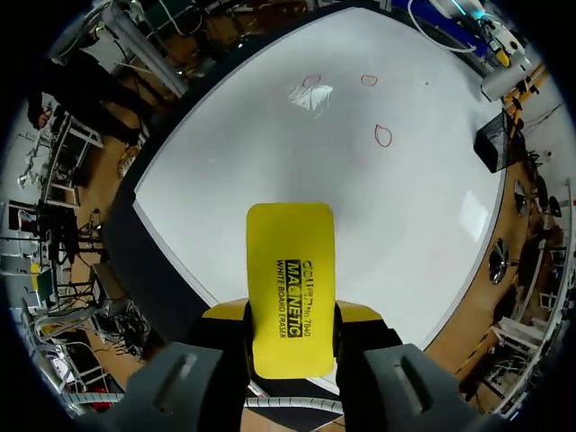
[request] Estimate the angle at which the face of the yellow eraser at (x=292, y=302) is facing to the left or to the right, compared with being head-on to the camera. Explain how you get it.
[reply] Normal (right, down, forward): x=0.01, y=-0.23, z=-0.97
Result: 2 deg right
